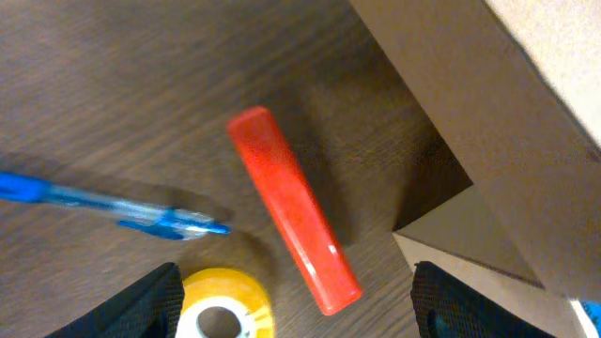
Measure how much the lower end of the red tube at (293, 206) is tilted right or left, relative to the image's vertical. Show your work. Ends: lower (346, 306); upper (244, 111)
Result: 28 degrees right
